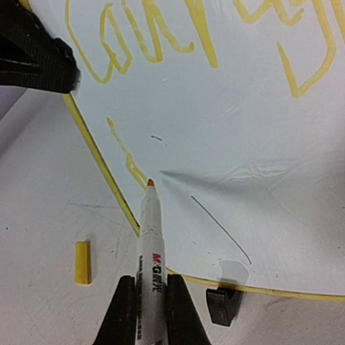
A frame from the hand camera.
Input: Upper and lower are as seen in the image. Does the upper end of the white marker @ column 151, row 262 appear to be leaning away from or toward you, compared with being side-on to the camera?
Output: Away from me
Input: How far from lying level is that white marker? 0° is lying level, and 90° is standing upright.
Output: 20°
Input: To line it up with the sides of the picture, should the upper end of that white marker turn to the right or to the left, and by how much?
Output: Turn it to the right by 1°
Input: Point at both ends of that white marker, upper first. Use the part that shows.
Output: column 150, row 179 and column 152, row 344
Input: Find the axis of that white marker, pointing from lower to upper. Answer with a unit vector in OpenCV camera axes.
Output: x=-0.07, y=-0.57, z=0.82
